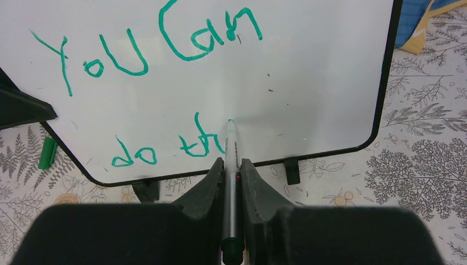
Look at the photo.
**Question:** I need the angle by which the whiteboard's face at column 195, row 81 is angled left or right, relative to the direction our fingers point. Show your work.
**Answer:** Normal (right, down, forward): [0.00, 0.59, -0.81]
Fingers: [0.01, -0.76, 0.65]
Result: 1 degree right.

